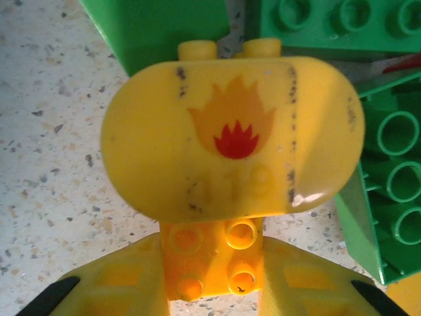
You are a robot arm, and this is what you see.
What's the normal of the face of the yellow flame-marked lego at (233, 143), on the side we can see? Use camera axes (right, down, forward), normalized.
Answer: x=0.11, y=0.21, z=-0.97
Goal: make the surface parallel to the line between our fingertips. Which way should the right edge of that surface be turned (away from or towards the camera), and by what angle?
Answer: Turn it towards the camera by 7 degrees
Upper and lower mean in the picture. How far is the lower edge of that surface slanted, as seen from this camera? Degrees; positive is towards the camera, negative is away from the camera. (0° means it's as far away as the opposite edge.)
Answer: -9
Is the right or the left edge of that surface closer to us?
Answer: Left
